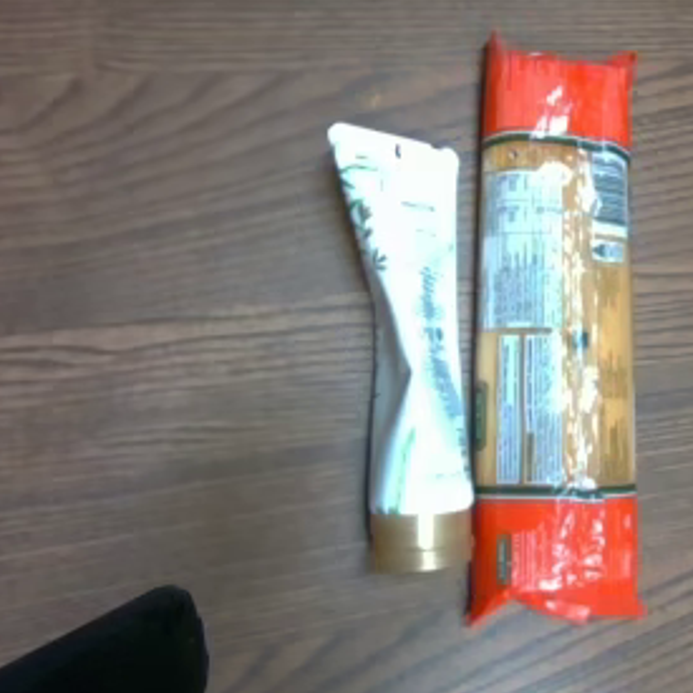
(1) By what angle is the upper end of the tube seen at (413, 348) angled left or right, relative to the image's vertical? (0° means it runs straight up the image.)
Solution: Left by 4 degrees
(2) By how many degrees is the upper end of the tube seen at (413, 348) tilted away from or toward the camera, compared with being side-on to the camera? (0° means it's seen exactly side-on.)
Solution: Away from the camera by 8 degrees
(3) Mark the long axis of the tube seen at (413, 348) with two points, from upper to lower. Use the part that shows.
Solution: (398, 124) and (429, 570)
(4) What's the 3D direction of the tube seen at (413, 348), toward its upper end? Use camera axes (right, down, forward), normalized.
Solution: x=-0.06, y=-0.99, z=0.14
